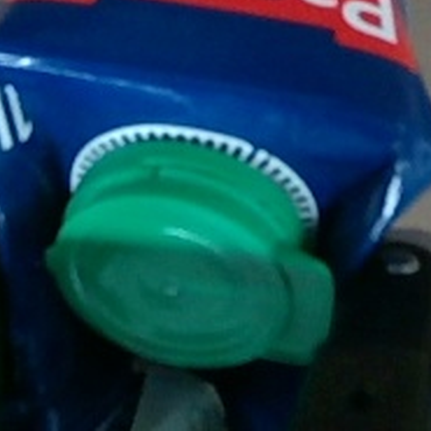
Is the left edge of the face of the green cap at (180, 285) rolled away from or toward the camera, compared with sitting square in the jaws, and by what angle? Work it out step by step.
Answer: Normal (right, down, forward): [-0.17, 0.69, -0.70]
Line between the fingertips: [1.00, -0.01, -0.06]
Result: away by 8°
